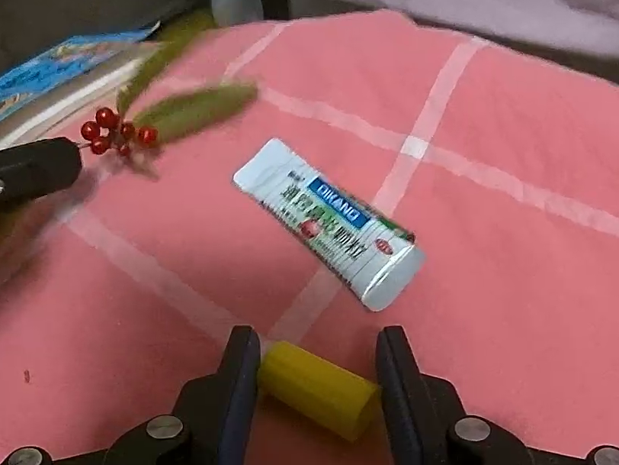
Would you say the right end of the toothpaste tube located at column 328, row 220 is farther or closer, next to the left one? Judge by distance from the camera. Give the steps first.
Ends: right column 405, row 287; left column 252, row 154
Axis, left to right (right, down, forward): x=0.59, y=0.55, z=-0.59
Result: closer
